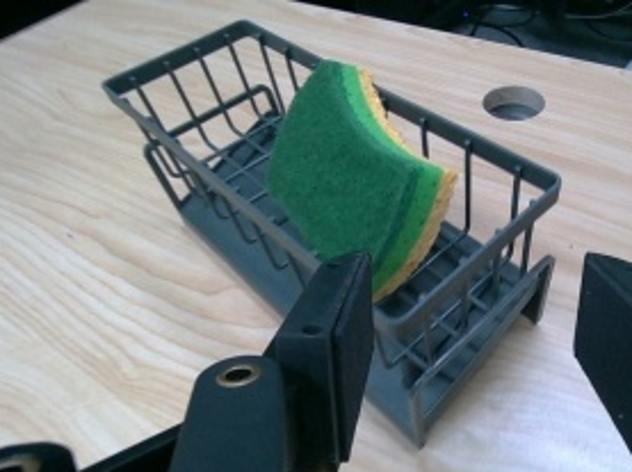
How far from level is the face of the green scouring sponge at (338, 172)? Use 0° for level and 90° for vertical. 48°
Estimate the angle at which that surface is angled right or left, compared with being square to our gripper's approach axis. Left by 42°
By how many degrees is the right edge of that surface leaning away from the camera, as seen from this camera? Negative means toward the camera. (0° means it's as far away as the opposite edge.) -51
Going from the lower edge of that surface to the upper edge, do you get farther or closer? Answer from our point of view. Farther
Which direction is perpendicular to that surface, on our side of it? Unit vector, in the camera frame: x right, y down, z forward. x=-0.80, y=-0.09, z=-0.60
